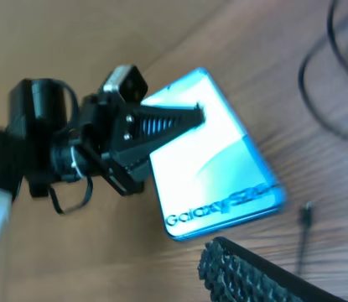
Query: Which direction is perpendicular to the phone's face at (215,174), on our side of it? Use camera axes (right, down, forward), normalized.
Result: [-0.38, -0.52, -0.76]
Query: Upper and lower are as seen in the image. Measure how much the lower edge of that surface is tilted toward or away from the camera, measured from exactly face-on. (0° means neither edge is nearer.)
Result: Toward by 29°
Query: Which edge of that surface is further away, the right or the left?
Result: Left
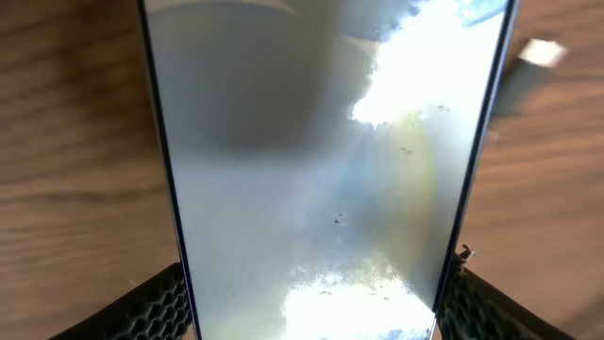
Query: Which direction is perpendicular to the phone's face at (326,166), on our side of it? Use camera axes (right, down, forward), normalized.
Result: [0.02, 0.40, -0.92]
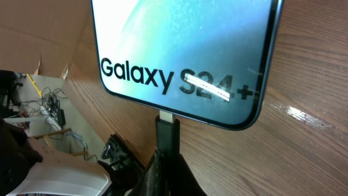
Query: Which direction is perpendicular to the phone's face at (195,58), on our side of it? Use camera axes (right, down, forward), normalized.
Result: [-0.42, 0.29, -0.86]
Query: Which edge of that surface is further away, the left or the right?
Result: Left
